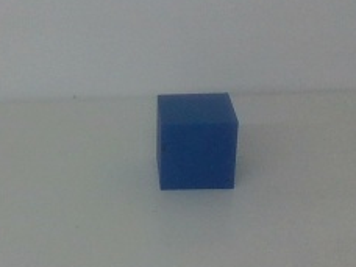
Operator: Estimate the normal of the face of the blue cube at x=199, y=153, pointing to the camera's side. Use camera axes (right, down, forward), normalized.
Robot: (0.08, 0.50, -0.86)
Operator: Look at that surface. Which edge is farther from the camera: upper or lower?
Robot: The lower edge
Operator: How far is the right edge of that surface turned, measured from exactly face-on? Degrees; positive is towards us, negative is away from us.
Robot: -7
